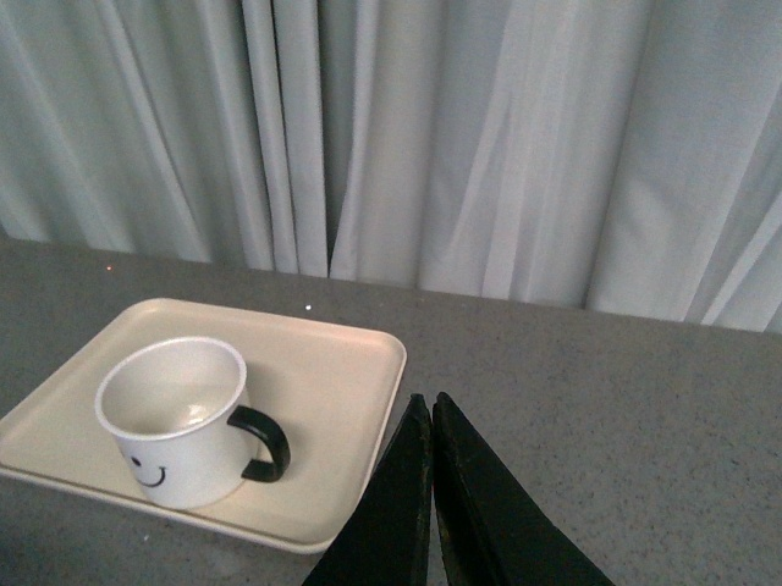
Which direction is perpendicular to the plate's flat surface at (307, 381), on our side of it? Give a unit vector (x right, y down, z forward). x=0.01, y=-0.84, z=-0.54
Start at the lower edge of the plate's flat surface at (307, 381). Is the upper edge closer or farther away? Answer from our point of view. Farther away
